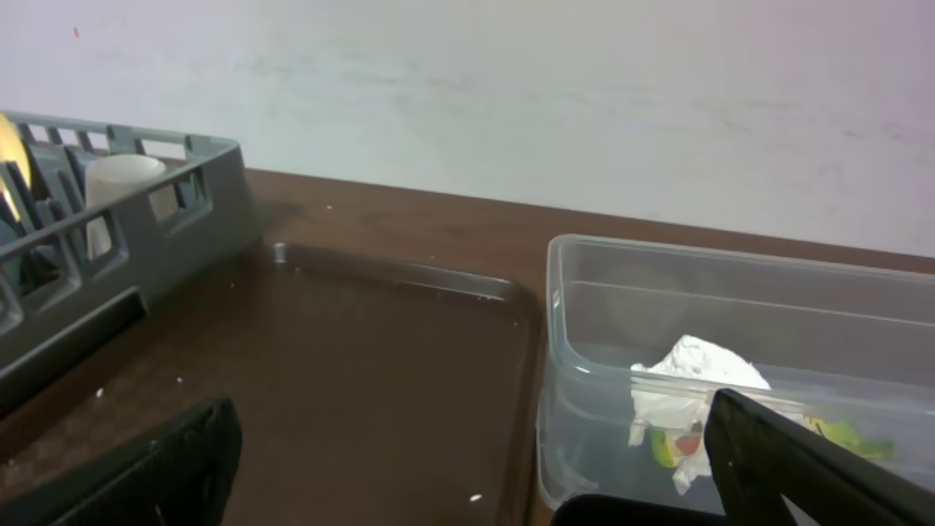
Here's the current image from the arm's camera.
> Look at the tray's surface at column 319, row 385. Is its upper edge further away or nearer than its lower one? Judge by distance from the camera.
Further away.
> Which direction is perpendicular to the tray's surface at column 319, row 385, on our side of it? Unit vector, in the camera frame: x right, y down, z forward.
[0.05, -0.85, -0.52]
